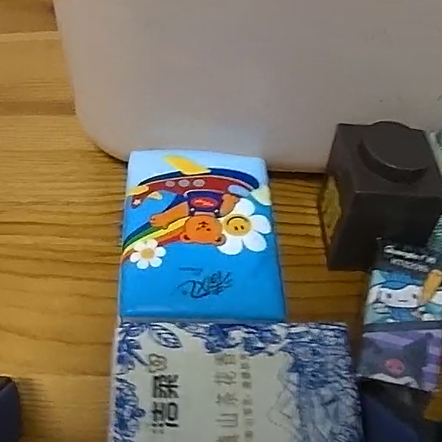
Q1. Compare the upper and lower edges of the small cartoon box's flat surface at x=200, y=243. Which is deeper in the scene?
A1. upper

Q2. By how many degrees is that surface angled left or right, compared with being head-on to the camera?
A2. right by 4°

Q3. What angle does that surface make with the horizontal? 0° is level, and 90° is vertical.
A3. 2°

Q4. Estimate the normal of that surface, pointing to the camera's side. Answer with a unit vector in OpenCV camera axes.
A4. x=0.09, y=-0.63, z=-0.77

